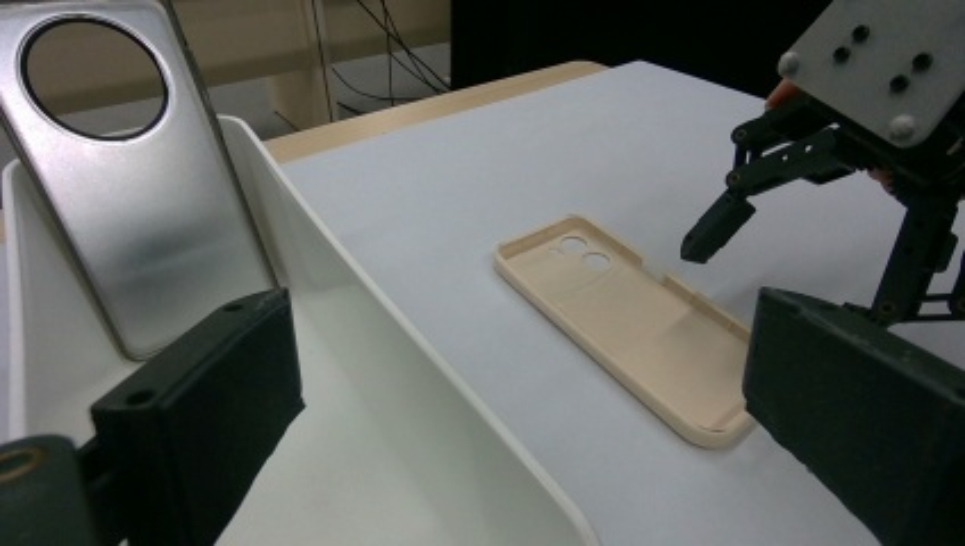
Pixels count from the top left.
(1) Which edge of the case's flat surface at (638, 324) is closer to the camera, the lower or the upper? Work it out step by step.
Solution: Normal (right, down, forward): (0.05, -0.78, -0.63)
Result: lower
